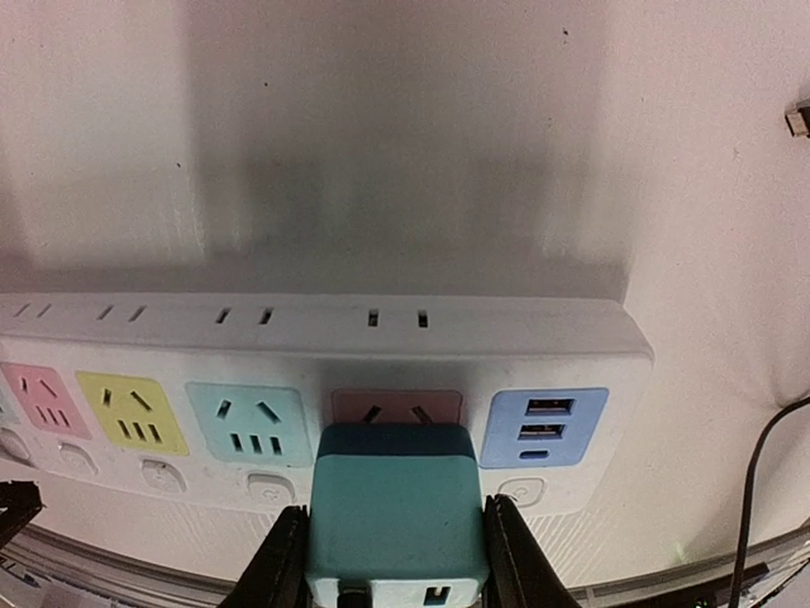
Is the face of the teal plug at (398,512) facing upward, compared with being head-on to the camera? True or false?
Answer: true
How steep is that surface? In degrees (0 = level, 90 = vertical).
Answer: 89 degrees
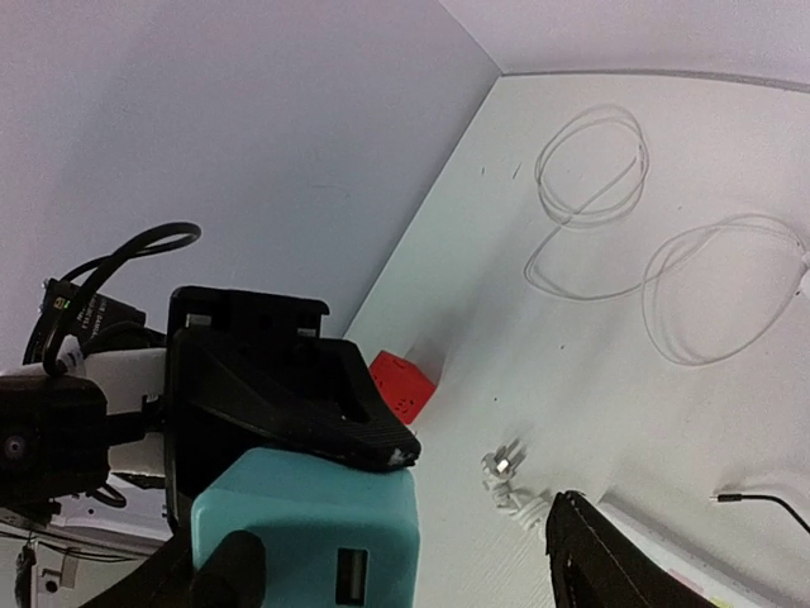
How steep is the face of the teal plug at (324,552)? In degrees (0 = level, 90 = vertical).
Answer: 50 degrees
